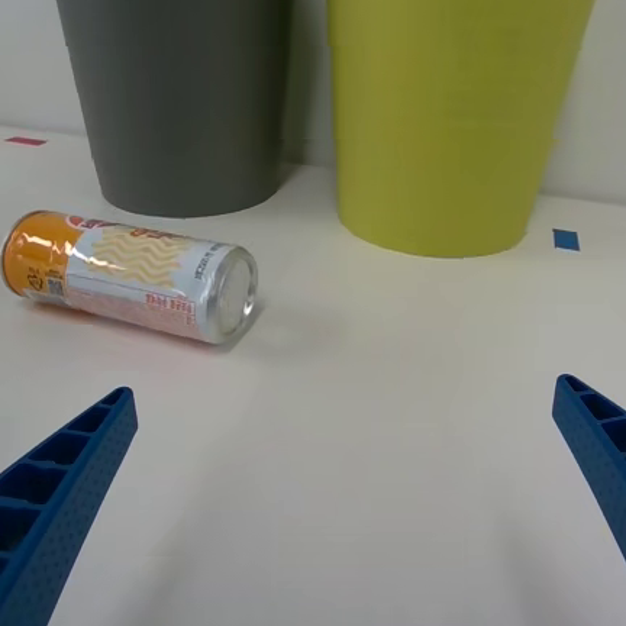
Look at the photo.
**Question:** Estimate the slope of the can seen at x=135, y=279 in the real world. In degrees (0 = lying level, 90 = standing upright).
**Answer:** 2°

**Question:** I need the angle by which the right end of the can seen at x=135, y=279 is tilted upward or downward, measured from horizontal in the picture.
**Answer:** 14° down

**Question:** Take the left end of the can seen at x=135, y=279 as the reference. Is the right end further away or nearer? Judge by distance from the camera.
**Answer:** nearer

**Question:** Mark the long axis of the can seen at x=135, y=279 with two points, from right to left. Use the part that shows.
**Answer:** x=252, y=308 and x=3, y=246

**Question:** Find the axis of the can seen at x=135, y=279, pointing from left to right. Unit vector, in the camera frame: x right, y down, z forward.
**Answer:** [0.94, 0.23, -0.26]

